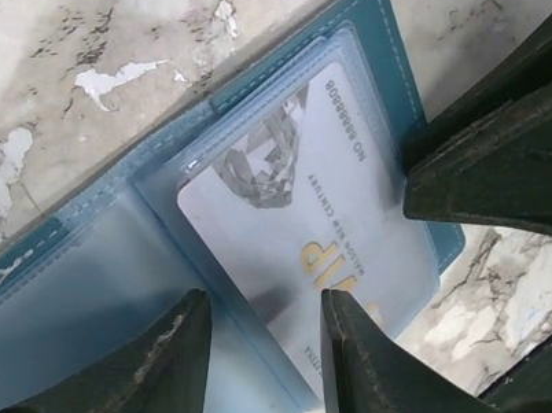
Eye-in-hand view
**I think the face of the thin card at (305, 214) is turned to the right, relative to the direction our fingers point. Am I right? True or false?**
True

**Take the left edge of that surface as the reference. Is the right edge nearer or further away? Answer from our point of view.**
Further away

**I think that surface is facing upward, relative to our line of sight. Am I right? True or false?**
False

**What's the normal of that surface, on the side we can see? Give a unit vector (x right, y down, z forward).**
x=0.56, y=0.24, z=-0.79

